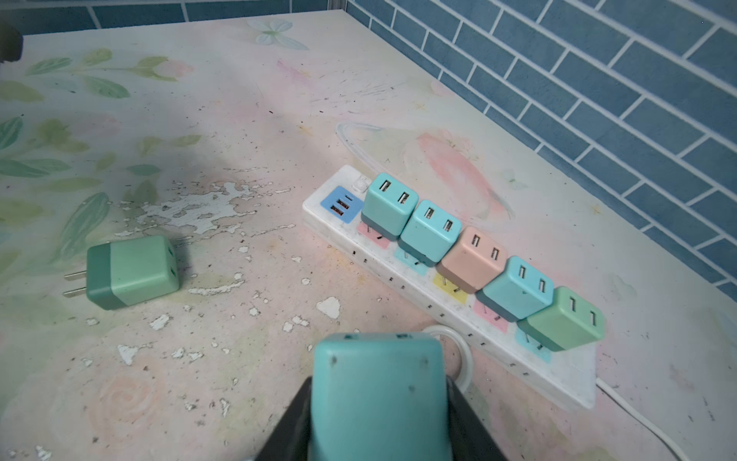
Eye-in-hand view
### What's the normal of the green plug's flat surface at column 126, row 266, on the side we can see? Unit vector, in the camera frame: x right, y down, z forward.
[0.23, -0.56, -0.80]

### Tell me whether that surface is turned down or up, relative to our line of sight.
up

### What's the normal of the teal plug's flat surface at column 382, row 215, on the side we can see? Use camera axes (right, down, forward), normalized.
[-0.53, 0.67, -0.52]

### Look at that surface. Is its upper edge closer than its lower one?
yes

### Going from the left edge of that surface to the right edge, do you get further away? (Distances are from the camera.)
no

